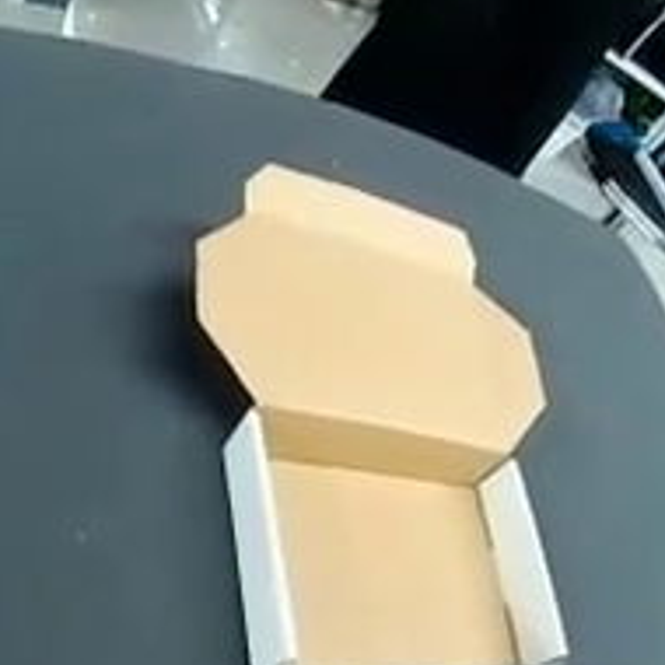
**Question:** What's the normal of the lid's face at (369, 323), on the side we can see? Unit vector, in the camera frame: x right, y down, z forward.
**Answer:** (0.50, -0.47, -0.72)

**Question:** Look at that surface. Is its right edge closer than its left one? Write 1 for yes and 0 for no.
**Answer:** 0

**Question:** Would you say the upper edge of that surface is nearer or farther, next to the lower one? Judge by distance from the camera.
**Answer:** farther

